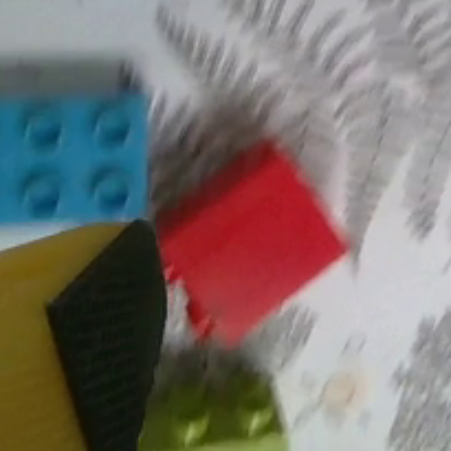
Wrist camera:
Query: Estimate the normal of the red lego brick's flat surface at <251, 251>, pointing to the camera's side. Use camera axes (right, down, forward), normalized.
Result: [0.01, 0.27, -0.96]
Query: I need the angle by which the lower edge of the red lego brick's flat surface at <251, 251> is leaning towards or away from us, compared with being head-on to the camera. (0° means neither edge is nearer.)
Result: 17° away
